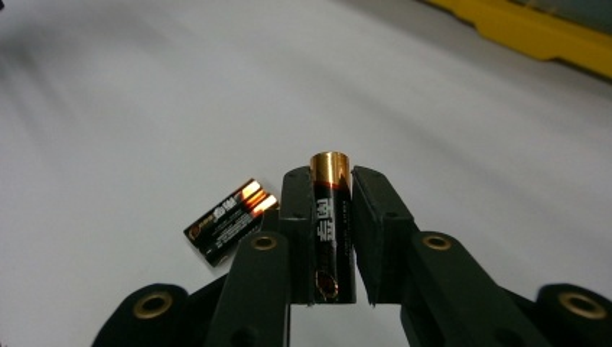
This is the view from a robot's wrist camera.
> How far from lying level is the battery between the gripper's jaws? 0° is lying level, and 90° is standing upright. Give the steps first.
Ends: lower 335,302; upper 330,152
Axis, upper to lower (right, down, forward): (-0.01, 0.89, -0.46)
Up: (-0.09, -0.54, -0.84)
Result: 6°
